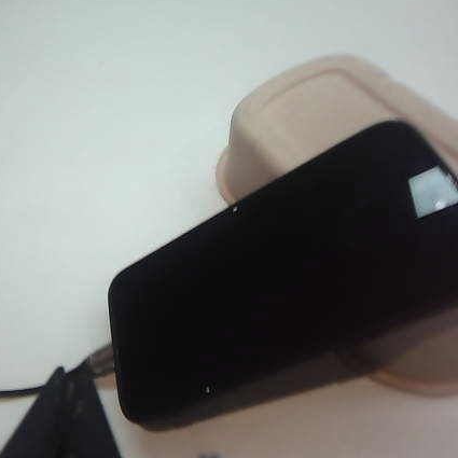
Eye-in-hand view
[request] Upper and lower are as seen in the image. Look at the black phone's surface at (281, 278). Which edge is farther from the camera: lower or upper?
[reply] upper
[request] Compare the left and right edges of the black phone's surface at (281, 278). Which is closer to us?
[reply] right
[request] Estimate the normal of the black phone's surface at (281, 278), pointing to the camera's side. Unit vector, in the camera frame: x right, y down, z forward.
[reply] (-0.47, -0.38, -0.80)
